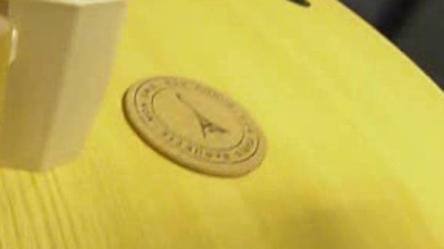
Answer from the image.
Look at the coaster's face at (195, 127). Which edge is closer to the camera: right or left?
the left edge
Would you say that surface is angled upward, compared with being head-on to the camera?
yes
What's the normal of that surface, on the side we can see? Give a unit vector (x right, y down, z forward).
[0.43, -0.71, -0.55]
